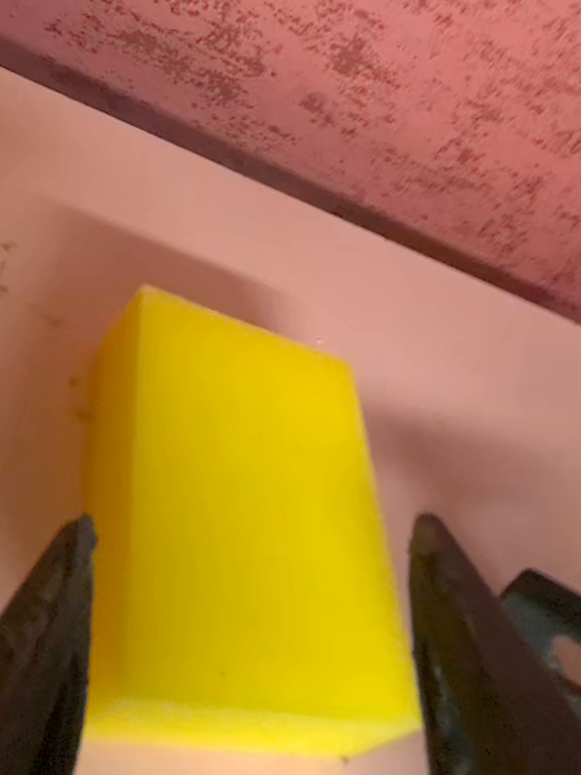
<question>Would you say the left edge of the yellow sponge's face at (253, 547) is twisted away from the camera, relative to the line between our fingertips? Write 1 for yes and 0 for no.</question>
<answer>0</answer>
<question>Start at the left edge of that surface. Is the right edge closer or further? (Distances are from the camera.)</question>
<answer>Further</answer>
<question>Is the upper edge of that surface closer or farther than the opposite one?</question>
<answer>Farther</answer>
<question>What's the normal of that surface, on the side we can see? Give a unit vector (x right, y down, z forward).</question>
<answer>(0.56, -0.49, -0.66)</answer>
